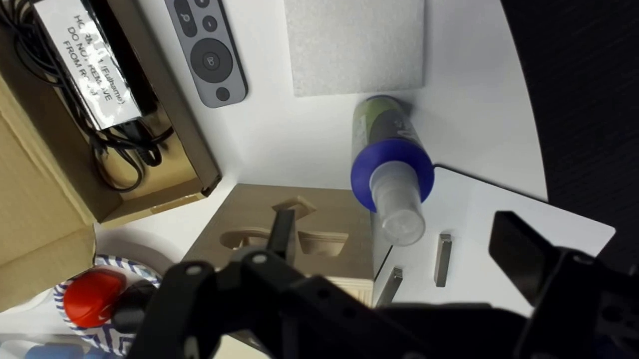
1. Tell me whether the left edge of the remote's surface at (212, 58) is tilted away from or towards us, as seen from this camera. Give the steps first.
Normal (right, down, forward): [-0.08, 0.41, -0.91]
Result: Away from us.
